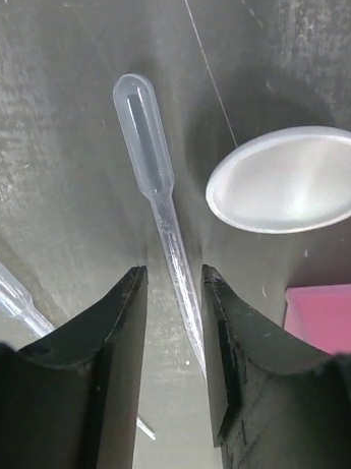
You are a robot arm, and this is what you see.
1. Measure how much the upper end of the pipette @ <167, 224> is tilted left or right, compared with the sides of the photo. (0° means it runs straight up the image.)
left by 14°
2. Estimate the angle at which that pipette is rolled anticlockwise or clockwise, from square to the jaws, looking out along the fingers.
anticlockwise by 11°
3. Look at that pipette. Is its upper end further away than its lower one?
no
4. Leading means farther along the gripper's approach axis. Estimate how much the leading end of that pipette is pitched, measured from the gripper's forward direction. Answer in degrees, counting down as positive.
-74
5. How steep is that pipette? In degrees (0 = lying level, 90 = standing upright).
0°
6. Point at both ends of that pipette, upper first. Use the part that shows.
<129, 73> and <206, 375>
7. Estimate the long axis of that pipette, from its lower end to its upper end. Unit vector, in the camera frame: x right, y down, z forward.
(-0.20, -0.80, -0.57)
